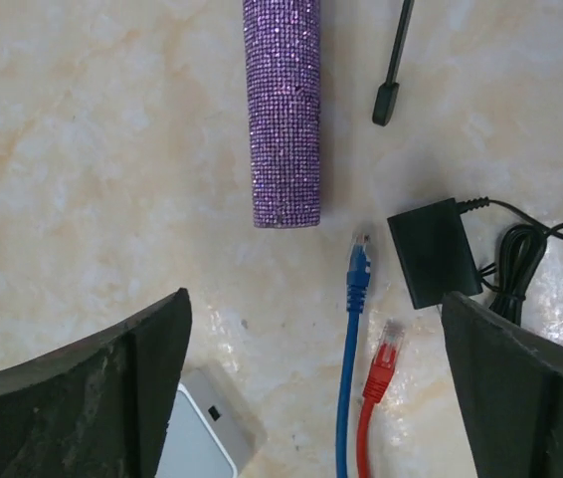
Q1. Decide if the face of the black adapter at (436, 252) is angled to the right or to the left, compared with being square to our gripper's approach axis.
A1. to the left

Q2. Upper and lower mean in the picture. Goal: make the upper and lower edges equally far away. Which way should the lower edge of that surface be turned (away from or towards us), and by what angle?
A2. turn it 8 degrees towards us

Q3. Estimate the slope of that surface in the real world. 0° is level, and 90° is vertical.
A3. 2 degrees

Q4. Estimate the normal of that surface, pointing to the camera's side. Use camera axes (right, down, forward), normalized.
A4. (-0.34, 0.10, -0.94)

